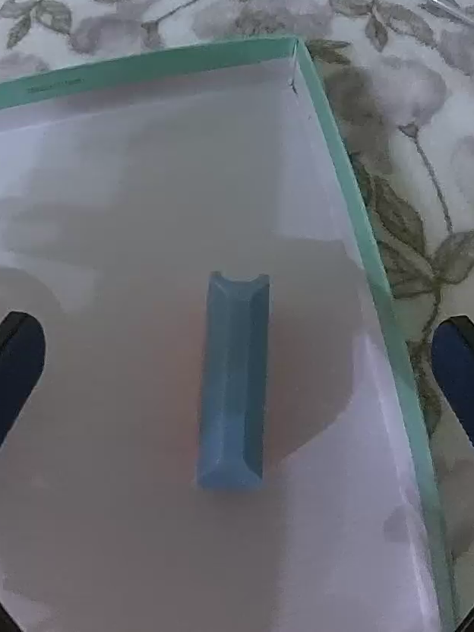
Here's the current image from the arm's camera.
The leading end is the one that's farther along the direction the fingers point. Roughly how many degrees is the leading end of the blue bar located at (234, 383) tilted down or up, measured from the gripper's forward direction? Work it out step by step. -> Ends: upper (239, 274); lower (229, 491)
Axis, lower to upper (right, down, forward): [0.04, -0.97, 0.24]
Fingers: [-0.01, -0.52, 0.85]
Result: Up by 44 degrees.
